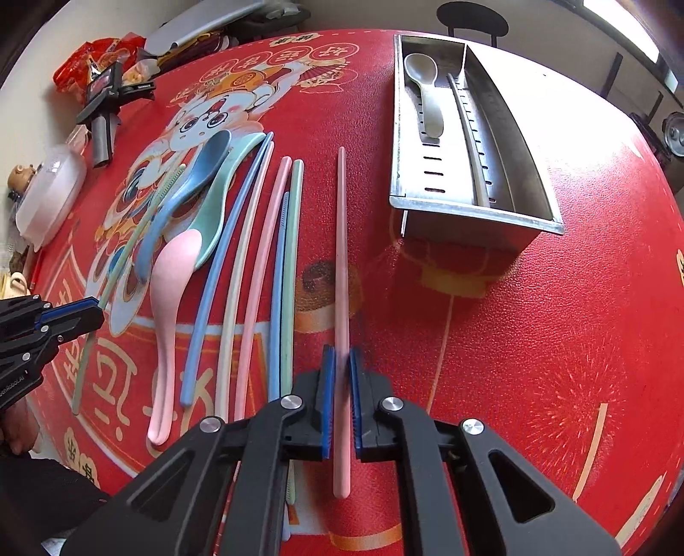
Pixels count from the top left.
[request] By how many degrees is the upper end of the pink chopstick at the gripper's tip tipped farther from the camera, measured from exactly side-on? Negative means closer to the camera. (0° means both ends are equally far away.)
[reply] 24
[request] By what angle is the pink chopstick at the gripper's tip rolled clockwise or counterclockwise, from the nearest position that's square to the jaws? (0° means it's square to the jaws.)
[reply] 0°.
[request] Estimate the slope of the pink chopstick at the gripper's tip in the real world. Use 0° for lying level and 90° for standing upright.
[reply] 4°.
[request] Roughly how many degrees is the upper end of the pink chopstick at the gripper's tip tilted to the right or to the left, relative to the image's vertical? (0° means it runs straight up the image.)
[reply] 0°.
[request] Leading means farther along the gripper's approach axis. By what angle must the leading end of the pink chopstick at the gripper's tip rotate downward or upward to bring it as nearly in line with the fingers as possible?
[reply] Turn it 52° down.
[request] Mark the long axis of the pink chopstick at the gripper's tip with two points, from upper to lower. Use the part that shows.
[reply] [341, 147] and [341, 498]
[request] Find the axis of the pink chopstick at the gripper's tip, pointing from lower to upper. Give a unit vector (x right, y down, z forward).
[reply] [0.00, -0.91, 0.42]
